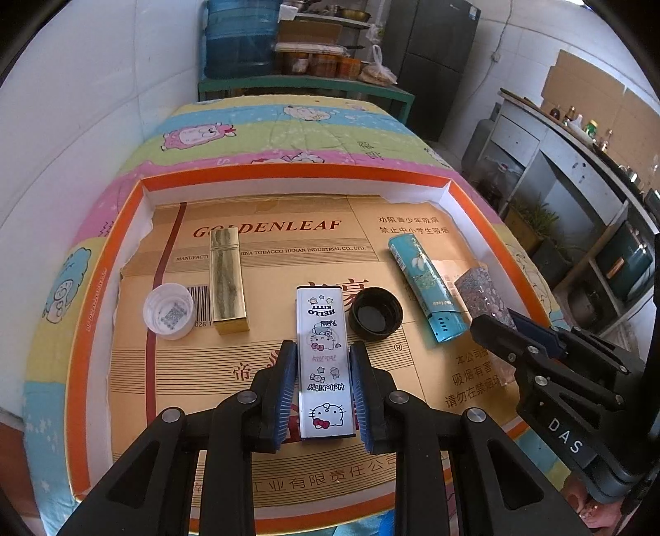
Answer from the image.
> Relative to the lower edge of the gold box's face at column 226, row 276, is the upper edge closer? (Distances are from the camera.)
nope
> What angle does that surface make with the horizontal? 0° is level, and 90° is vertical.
6 deg
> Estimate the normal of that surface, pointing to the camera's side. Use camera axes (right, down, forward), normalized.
(0.21, -0.57, -0.79)
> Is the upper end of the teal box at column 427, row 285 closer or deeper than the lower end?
deeper
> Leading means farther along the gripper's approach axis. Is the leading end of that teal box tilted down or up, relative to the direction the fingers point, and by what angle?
up by 44 deg
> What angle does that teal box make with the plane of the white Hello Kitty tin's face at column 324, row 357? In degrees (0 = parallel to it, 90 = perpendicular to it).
1 deg
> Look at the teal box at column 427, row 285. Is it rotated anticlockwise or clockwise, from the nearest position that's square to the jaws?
anticlockwise
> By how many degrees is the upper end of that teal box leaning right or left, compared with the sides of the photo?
left by 28 deg
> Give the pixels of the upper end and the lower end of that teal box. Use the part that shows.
column 398, row 233 and column 454, row 338
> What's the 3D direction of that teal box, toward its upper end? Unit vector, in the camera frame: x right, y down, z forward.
(-0.31, -0.79, 0.52)
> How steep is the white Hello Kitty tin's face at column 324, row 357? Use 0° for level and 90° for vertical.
7 deg
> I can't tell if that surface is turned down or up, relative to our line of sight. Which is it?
up
